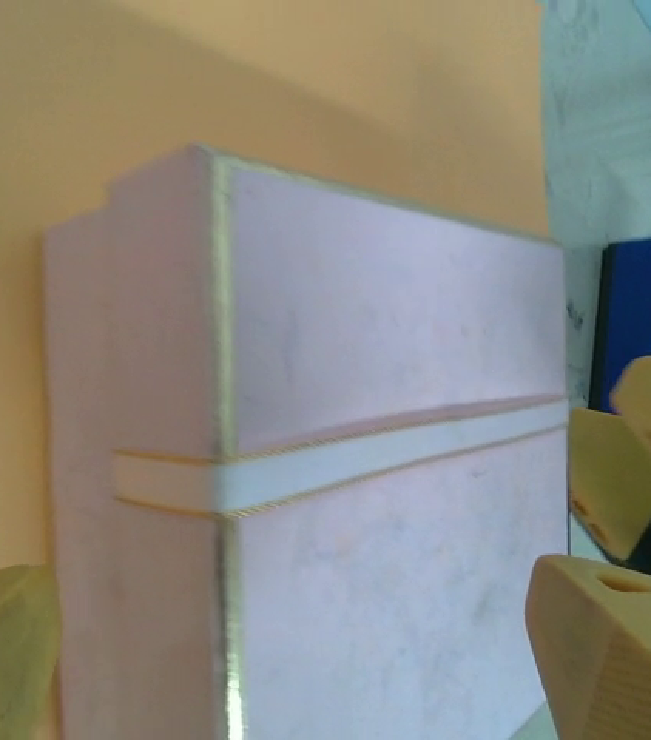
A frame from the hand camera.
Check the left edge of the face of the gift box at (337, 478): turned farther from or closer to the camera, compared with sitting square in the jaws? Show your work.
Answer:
Normal (right, down, forward): [0.74, 0.00, -0.67]
Line between the fingertips: [1.00, 0.01, 0.07]
Result: closer
